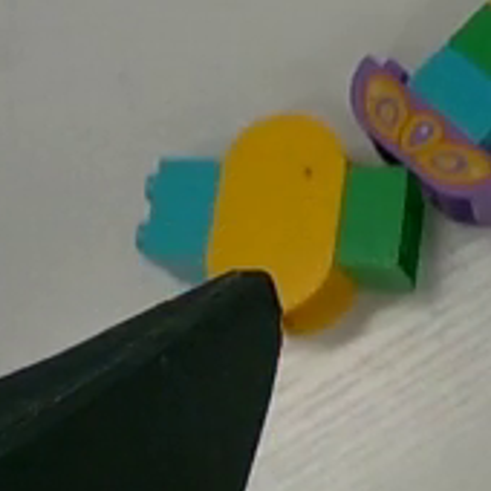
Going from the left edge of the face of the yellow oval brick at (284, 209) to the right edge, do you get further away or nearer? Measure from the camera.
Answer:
Nearer
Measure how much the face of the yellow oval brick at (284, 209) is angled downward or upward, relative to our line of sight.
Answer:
Upward by 19°
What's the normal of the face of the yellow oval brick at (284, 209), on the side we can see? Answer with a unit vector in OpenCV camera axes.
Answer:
(-0.32, -0.28, -0.91)
